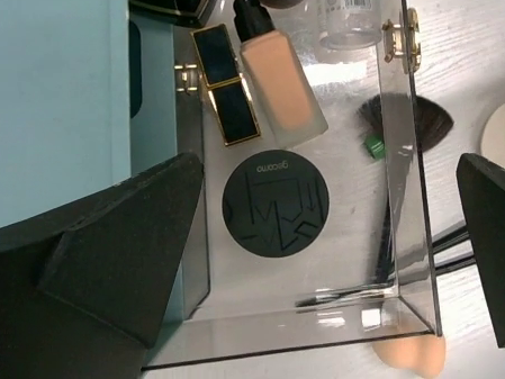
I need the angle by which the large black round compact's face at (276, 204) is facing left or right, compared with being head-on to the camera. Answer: 3 degrees left.
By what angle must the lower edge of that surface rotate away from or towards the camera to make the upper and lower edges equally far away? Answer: Turn it 2 degrees towards the camera.
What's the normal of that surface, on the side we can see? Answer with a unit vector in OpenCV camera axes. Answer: (-0.11, 0.01, -0.99)
